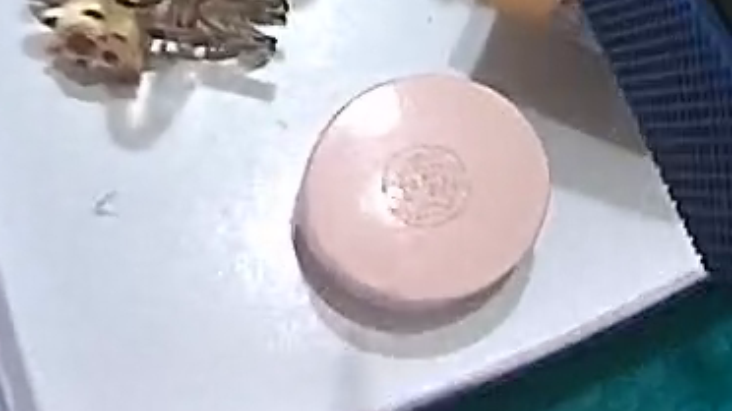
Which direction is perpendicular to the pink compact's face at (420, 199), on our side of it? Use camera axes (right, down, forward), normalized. [0.10, -0.20, -0.97]
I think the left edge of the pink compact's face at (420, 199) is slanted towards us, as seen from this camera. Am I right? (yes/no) Yes
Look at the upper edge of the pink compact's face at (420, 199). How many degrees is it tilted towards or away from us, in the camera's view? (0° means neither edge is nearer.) 12° away
